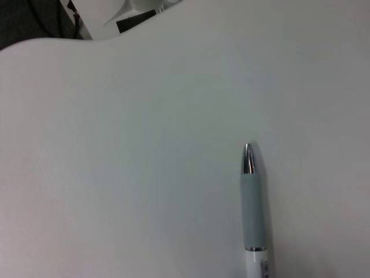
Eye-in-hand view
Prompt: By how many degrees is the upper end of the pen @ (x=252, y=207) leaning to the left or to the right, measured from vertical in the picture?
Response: 4° left

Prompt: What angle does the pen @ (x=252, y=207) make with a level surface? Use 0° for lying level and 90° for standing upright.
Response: 2°

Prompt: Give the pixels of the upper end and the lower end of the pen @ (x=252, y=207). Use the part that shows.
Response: (x=247, y=143) and (x=257, y=277)

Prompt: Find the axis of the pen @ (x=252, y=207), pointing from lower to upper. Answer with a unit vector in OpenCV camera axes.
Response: [-0.05, -0.99, 0.11]

